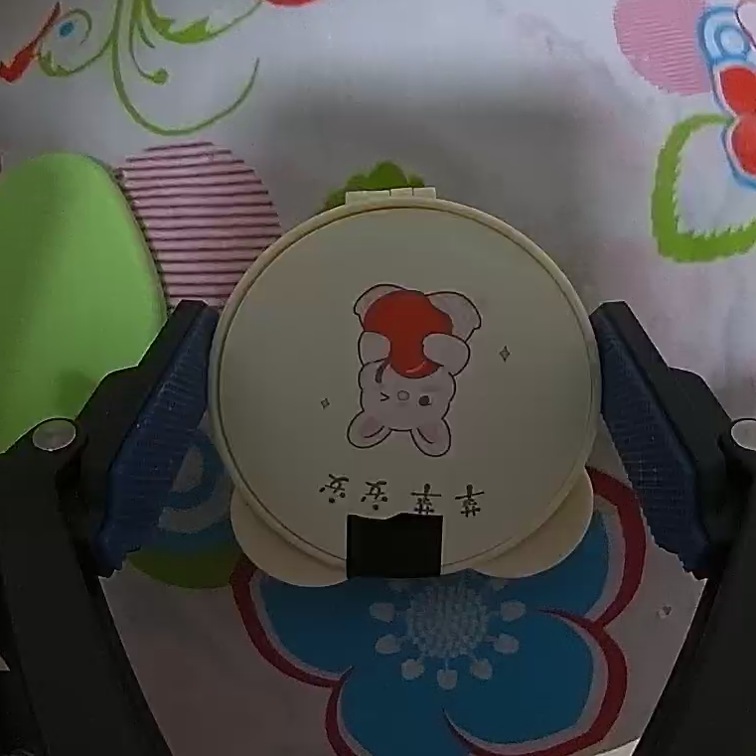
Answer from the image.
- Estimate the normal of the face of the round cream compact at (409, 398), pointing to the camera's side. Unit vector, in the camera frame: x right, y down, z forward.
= (-0.08, 0.06, -1.00)
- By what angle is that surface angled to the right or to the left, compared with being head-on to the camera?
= 1° to the left
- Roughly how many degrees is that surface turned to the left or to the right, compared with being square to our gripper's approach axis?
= 3° to the left
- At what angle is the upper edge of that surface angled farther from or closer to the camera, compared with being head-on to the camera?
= 6° closer to the camera
